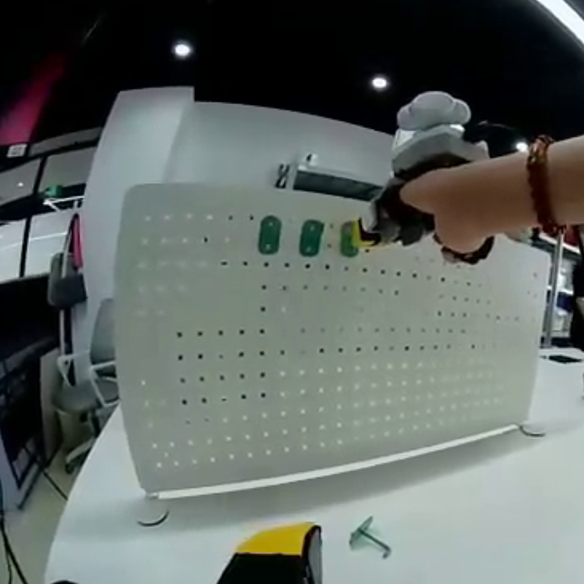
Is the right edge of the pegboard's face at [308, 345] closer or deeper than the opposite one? Deeper
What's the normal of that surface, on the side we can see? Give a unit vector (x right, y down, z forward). x=0.21, y=0.04, z=-0.98
